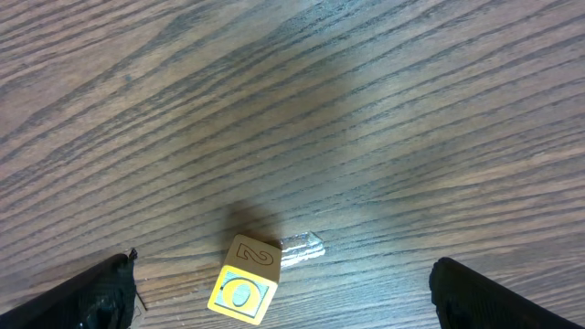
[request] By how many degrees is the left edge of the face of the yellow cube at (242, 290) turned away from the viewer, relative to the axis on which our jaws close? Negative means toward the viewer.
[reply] 4
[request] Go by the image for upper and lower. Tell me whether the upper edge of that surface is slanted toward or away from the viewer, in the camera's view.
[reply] Toward.
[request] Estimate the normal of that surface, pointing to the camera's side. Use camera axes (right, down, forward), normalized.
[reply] [-0.07, 0.22, -0.97]
